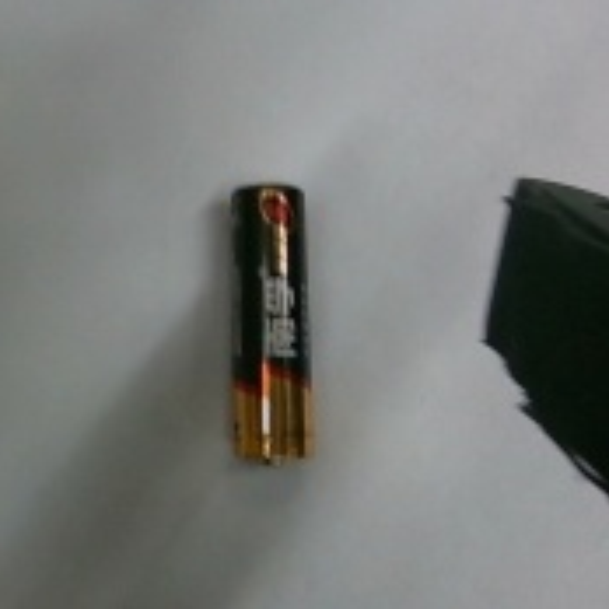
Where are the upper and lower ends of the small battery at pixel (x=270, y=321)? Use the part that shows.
(x=267, y=186) and (x=274, y=463)

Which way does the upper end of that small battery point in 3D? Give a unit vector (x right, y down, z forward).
(-0.02, -1.00, 0.08)

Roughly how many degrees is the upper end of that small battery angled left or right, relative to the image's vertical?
1 deg left

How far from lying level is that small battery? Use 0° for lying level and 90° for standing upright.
2 deg

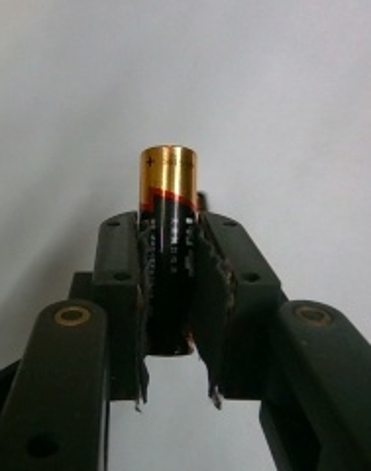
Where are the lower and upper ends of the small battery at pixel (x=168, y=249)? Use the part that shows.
(x=169, y=354) and (x=167, y=146)

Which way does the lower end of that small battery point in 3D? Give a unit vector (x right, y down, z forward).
(0.01, 1.00, -0.05)

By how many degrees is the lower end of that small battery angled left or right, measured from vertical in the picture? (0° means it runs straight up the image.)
0 deg

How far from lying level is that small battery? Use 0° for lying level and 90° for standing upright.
11 deg

